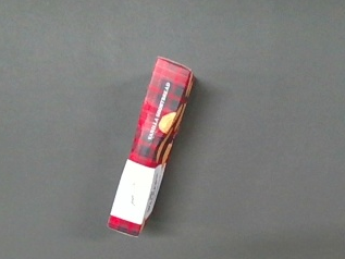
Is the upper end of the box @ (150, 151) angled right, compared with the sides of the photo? Yep
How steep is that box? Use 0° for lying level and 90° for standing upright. 1°
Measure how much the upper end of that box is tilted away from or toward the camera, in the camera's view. 6° toward the camera
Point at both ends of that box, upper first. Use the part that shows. (179, 64) and (123, 233)
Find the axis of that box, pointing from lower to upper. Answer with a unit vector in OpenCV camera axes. (0.35, -0.94, -0.04)
